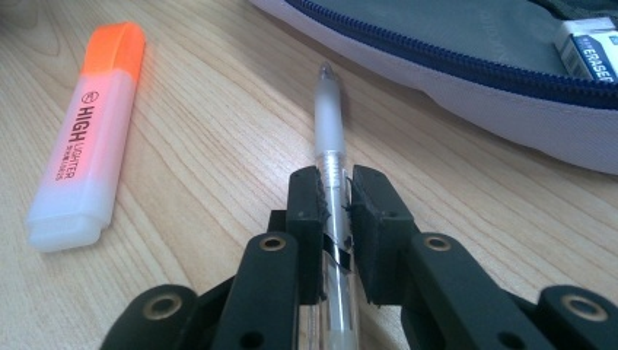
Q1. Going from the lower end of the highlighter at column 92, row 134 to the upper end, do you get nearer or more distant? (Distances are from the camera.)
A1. more distant

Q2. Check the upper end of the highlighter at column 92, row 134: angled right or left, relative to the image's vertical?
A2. right

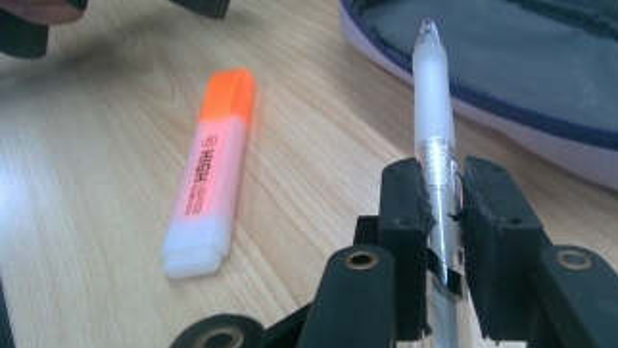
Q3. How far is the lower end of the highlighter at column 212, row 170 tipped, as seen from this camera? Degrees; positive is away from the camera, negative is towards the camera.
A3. -42

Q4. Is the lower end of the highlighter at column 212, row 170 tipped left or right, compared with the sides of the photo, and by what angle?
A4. 13° left

